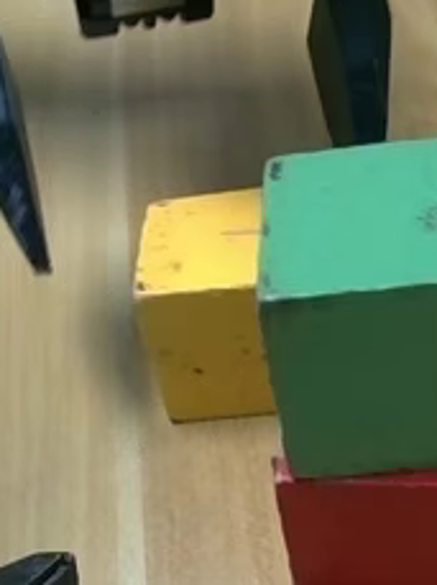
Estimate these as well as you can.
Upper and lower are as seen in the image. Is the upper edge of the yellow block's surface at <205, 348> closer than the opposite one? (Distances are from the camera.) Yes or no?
yes

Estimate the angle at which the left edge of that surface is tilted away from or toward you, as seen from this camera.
4° away from me

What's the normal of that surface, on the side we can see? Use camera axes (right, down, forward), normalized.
(-0.05, 0.57, -0.82)

